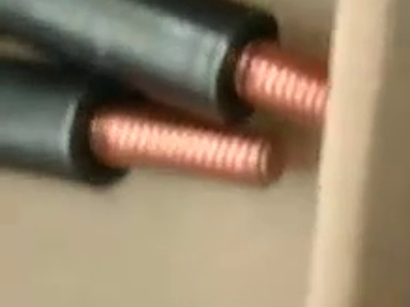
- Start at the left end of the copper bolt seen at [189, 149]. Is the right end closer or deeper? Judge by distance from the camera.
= Closer.
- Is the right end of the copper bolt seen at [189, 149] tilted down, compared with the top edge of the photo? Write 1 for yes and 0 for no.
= 1
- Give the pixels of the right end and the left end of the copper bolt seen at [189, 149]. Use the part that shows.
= [281, 166] and [88, 132]
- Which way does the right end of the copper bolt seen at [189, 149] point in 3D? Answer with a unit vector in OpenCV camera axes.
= (0.89, 0.15, -0.43)
